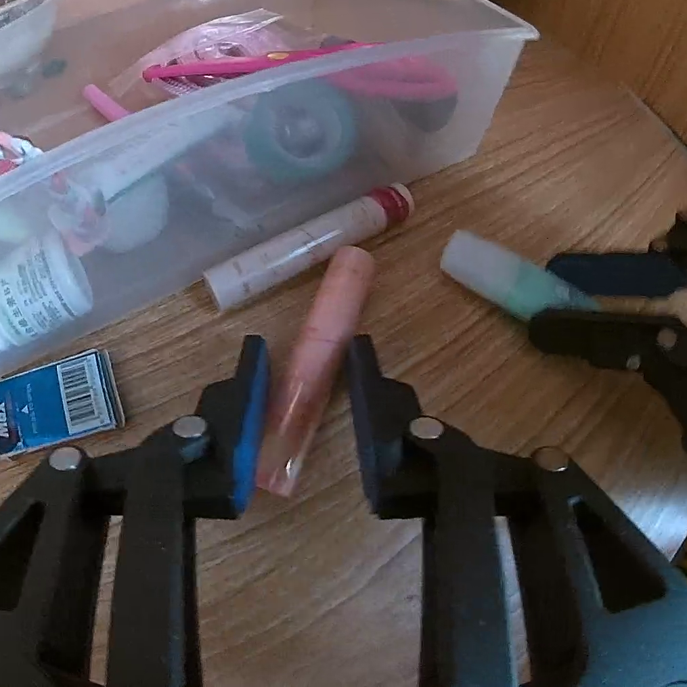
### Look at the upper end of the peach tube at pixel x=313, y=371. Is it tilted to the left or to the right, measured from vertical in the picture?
right

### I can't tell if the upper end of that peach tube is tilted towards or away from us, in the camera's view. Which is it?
away

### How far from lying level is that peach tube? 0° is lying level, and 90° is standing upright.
5°

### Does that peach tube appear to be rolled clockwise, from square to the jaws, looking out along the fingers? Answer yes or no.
yes

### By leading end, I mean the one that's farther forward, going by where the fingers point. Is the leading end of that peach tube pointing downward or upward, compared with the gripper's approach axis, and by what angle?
43° up

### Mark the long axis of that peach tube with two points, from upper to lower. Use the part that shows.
x=359, y=247 and x=265, y=492

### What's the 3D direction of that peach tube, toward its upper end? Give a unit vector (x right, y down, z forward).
x=0.31, y=-0.89, z=0.32

